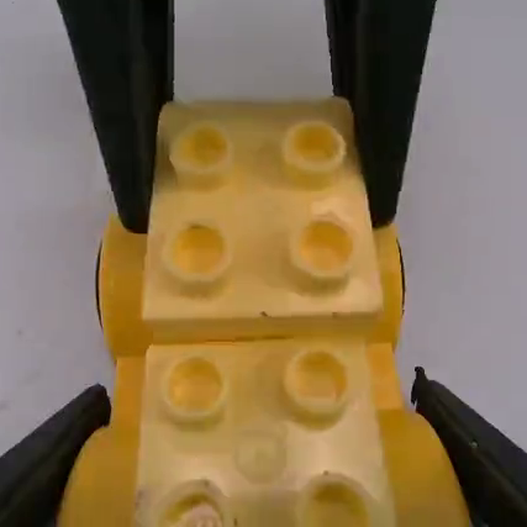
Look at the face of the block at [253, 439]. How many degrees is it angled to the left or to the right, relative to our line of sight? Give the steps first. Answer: Normal (right, down, forward): x=0.01, y=-0.45, z=-0.89
Result: 0°
